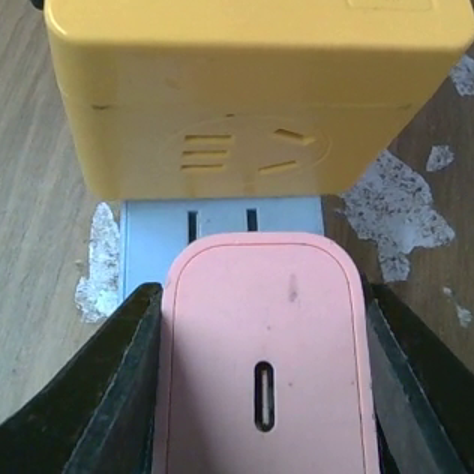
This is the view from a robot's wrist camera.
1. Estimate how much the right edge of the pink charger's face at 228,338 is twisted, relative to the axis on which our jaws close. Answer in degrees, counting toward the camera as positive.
-1
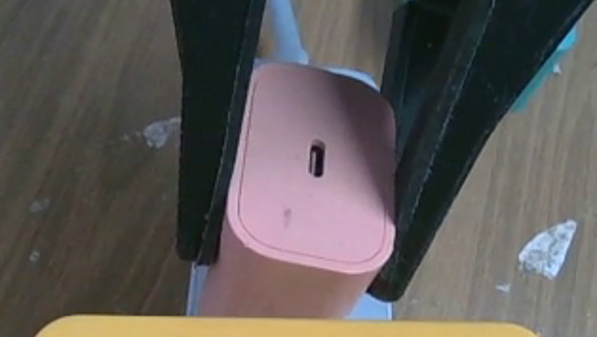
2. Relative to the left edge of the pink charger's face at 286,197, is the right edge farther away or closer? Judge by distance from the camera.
Farther away
